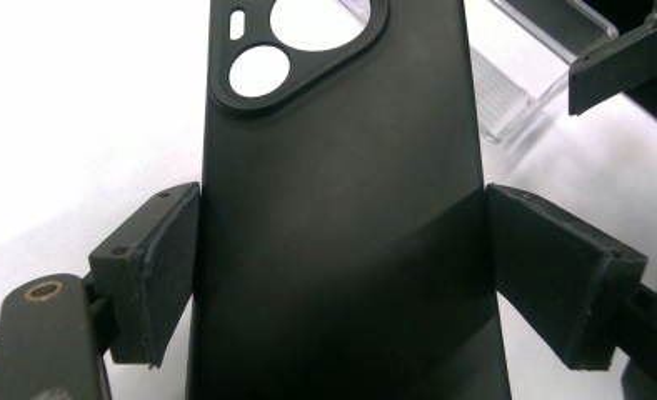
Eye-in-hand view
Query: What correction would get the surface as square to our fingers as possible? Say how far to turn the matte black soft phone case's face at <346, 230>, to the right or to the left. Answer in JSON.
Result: {"turn": "right", "degrees": 5}
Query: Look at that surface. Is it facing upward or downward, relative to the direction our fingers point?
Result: Up
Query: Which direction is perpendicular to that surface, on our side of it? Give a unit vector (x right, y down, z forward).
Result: (-0.01, -0.20, -0.98)
